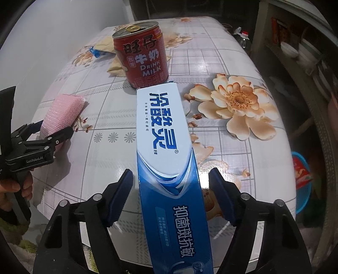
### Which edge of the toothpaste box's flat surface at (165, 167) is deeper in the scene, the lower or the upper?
the upper edge

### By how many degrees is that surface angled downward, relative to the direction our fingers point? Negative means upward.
-41

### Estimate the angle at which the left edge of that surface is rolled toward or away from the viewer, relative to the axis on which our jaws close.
3 degrees away from the viewer

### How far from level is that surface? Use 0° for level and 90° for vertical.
3 degrees

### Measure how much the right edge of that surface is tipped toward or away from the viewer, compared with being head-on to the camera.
6 degrees toward the viewer

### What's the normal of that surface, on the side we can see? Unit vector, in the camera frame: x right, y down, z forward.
[-0.08, -0.45, -0.89]

